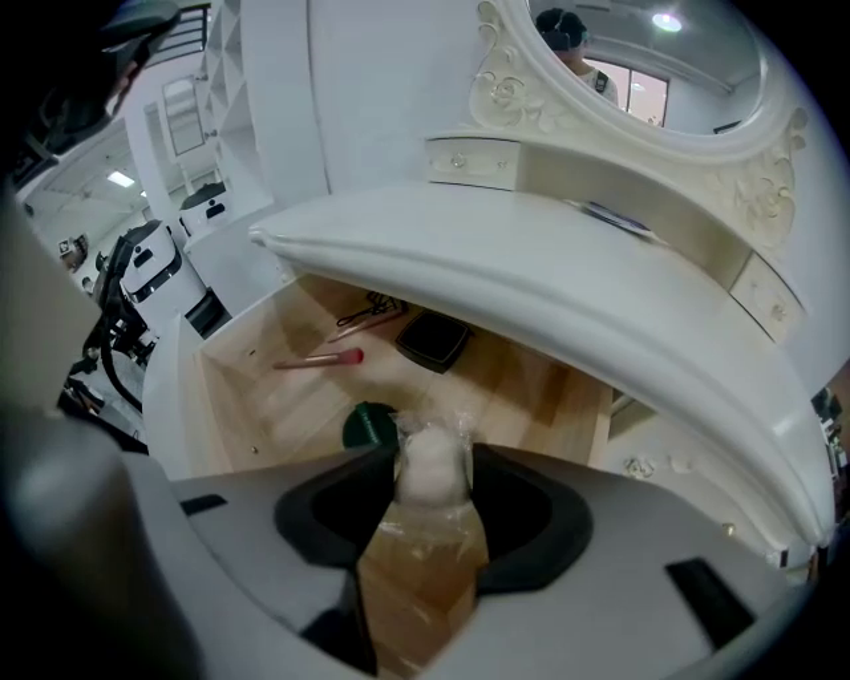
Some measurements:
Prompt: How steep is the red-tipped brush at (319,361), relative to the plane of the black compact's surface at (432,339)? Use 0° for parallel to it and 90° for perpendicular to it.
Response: 2°

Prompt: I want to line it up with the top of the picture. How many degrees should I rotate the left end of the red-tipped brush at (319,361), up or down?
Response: Turn it up by 8°

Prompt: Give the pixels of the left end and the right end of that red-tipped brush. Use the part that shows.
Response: (273,367) and (363,355)

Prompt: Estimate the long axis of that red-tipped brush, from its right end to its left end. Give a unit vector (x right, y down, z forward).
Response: [-0.99, 0.14, -0.04]

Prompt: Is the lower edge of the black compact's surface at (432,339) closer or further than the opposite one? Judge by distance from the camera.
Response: Closer

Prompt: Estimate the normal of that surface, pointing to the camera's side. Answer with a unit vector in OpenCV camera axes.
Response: [-0.08, -0.58, -0.81]

